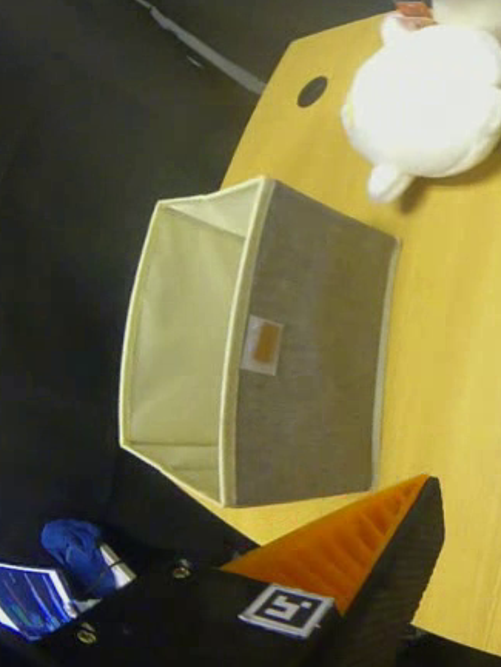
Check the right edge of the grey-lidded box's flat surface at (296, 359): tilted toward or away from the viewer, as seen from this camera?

away

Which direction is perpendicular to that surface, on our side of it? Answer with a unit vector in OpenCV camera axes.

[0.60, 0.05, -0.80]

